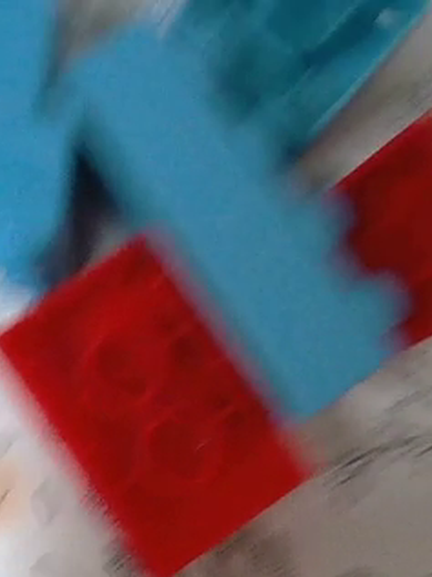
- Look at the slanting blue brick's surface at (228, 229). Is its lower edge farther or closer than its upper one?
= closer
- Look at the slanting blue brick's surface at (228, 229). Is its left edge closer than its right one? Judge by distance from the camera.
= yes
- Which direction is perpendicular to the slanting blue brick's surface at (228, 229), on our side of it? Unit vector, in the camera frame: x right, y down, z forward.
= (0.12, -0.18, -0.98)
